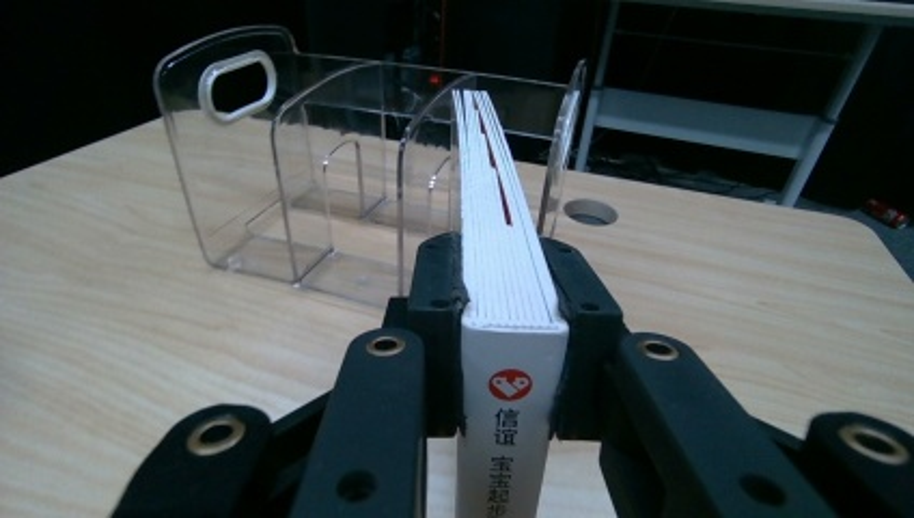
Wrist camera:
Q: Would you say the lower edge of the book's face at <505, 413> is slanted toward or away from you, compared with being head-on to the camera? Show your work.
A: Normal (right, down, forward): [0.01, 0.45, -0.89]
Result: Away from me.
